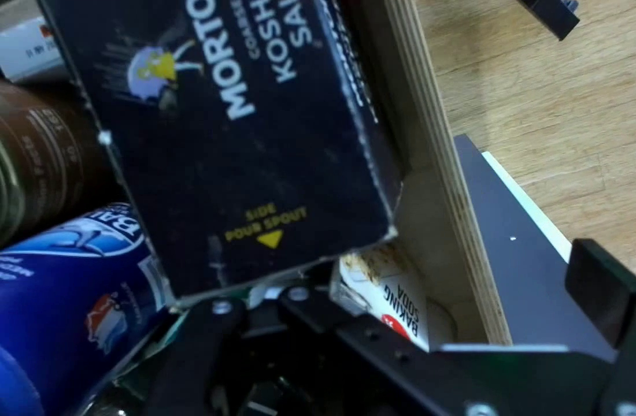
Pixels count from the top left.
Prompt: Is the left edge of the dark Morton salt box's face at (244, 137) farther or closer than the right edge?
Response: Farther

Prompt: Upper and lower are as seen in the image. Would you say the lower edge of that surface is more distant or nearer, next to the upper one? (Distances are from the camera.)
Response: More distant

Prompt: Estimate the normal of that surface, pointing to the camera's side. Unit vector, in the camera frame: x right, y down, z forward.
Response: [-0.18, 0.29, -0.94]

